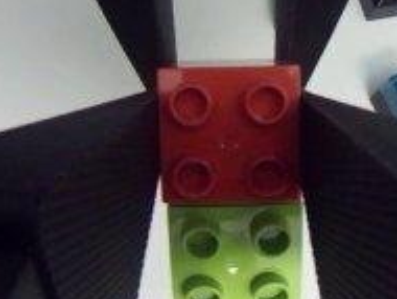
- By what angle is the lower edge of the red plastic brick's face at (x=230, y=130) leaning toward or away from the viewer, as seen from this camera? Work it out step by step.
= Normal (right, down, forward): [-0.10, 0.19, -0.98]
Result: Away from the viewer by 9°.
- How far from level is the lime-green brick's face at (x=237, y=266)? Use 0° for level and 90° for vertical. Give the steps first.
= Normal (right, down, forward): [-0.01, 0.16, -0.99]
Up: [0.00, -0.22, -0.97]
Result: 22°.
